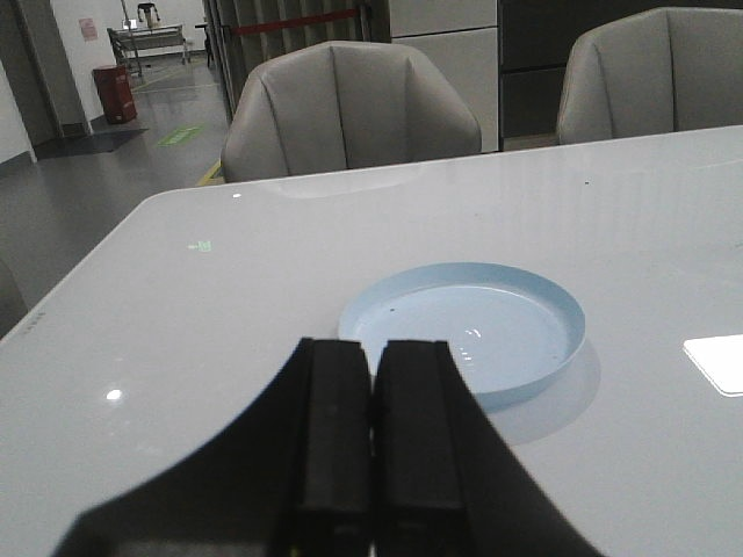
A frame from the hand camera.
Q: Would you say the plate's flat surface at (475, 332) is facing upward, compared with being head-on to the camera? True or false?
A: true
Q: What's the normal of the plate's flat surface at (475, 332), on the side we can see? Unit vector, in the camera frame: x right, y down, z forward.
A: (-0.11, -0.88, -0.46)
